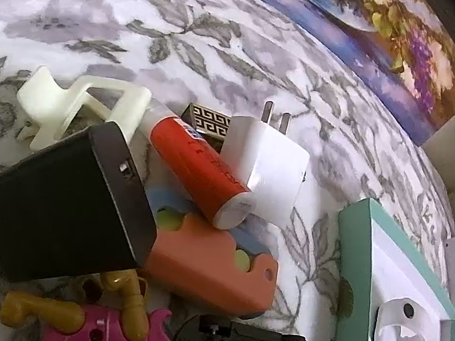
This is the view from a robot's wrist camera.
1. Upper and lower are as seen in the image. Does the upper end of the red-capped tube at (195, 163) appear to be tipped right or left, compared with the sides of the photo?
left
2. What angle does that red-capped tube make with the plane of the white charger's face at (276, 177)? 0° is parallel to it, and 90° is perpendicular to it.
50°
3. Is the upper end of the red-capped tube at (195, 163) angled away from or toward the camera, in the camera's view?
away
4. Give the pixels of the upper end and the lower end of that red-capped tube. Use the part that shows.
(145, 107) and (239, 224)
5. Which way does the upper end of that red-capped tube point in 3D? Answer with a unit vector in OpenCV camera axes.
(-0.56, -0.68, 0.47)
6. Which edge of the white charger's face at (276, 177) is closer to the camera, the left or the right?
left
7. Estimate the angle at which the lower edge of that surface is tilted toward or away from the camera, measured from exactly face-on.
away by 11°
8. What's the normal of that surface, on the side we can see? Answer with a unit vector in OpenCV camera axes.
(0.48, 0.12, -0.87)
